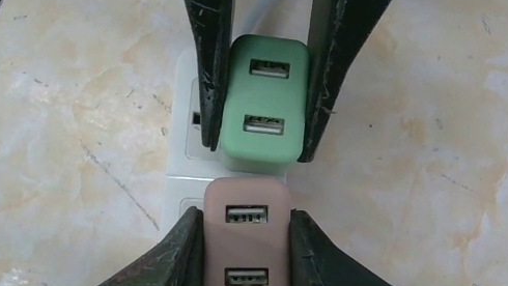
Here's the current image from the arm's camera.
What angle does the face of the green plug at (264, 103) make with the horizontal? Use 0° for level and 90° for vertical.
3°
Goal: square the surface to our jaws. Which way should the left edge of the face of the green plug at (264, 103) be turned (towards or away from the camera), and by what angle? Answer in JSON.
{"turn": "away", "degrees": 4}
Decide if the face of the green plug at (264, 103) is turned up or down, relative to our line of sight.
up
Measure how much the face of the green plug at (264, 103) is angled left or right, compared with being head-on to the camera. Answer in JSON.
{"direction": "right", "degrees": 5}
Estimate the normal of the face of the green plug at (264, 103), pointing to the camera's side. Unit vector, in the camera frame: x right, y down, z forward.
x=0.06, y=-0.14, z=-0.99
